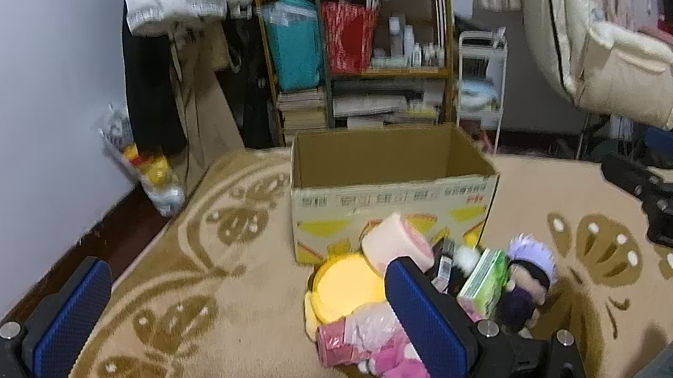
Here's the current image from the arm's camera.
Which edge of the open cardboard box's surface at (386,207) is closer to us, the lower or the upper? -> Upper.
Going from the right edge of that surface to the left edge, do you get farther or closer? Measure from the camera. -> Closer.
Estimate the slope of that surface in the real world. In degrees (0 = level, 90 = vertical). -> 88°.
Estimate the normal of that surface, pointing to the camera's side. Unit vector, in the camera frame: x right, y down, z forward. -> x=0.09, y=0.58, z=-0.81
